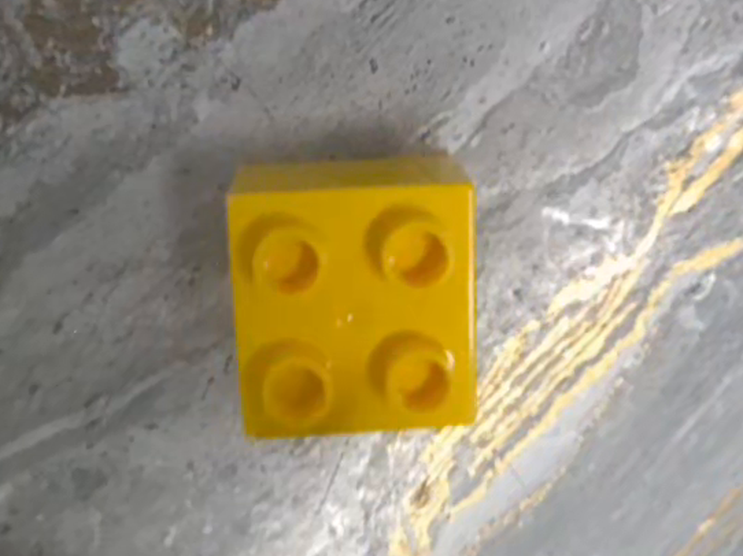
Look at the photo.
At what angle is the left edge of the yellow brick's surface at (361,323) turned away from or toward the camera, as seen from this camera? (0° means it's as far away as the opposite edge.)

toward by 3 degrees

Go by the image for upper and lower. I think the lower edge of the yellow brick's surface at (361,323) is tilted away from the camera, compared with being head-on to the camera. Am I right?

yes

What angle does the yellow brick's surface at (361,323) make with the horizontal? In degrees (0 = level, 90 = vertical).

1 degree

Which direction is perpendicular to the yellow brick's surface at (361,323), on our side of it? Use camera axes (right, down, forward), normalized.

[0.06, 0.30, -0.95]

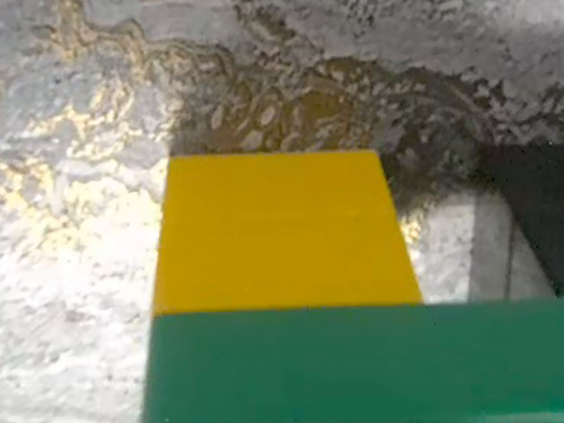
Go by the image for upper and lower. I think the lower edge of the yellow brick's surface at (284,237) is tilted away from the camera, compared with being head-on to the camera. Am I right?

no

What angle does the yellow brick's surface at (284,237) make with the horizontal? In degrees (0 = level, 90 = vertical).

90 degrees

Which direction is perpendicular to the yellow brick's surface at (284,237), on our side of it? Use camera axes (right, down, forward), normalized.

[-0.04, -0.88, -0.48]

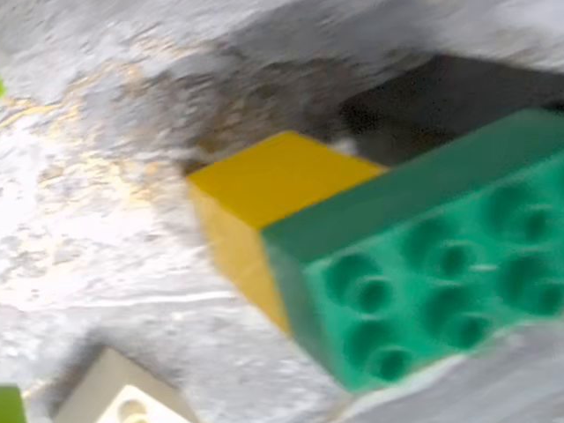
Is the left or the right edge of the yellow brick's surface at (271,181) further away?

left

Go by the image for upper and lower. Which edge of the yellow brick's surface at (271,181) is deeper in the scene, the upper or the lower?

upper

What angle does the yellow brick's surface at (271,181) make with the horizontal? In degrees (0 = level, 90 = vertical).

89 degrees

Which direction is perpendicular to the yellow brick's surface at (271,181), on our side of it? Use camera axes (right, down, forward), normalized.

[-0.23, -0.83, -0.51]

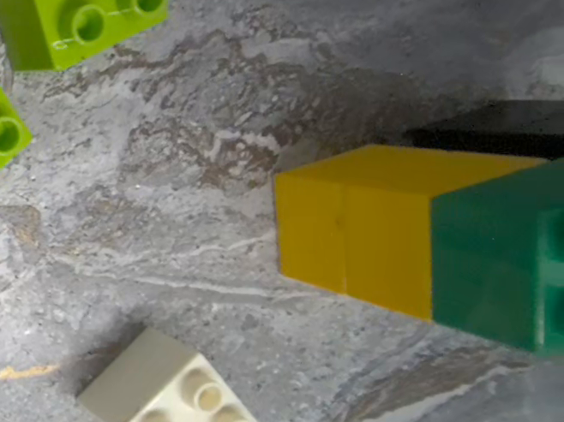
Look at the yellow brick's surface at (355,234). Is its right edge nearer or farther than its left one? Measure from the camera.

nearer

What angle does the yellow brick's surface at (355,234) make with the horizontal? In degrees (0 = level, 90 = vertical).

84 degrees

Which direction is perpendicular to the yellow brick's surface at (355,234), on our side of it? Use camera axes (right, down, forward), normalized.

[-0.75, 0.22, -0.62]

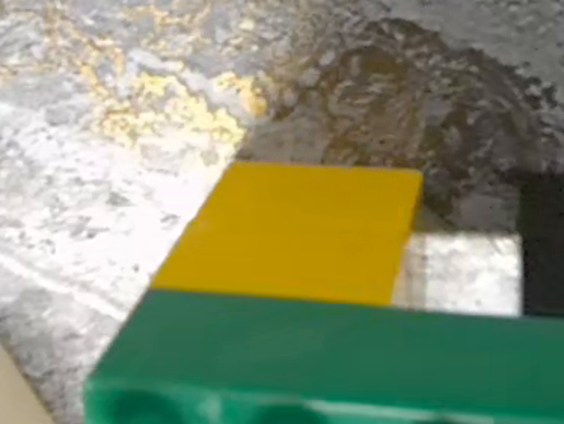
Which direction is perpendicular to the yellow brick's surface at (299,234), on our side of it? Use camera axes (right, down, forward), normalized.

[0.03, -0.92, -0.39]

